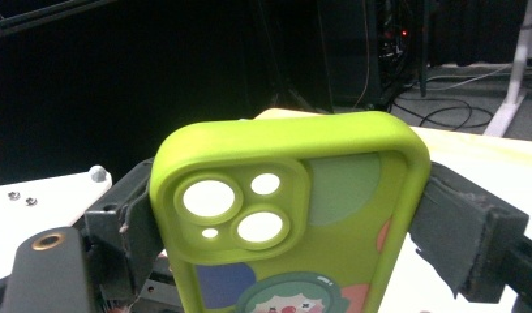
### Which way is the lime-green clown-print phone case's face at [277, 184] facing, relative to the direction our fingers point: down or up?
down

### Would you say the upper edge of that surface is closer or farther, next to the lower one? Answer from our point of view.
closer

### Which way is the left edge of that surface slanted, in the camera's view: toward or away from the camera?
toward the camera

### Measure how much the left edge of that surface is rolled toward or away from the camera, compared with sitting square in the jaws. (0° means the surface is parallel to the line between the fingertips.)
toward the camera by 6 degrees

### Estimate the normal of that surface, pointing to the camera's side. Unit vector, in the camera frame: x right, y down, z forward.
x=0.14, y=0.46, z=-0.88

